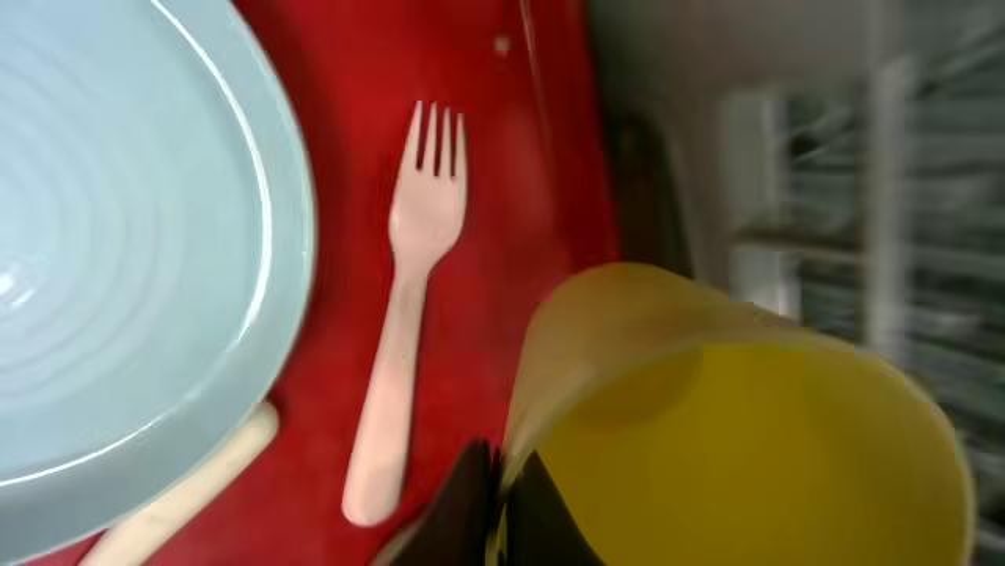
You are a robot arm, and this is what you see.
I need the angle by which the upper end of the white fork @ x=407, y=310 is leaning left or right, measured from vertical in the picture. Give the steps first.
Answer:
Ends: upper x=449, y=108; lower x=363, y=526
Result: right by 12 degrees
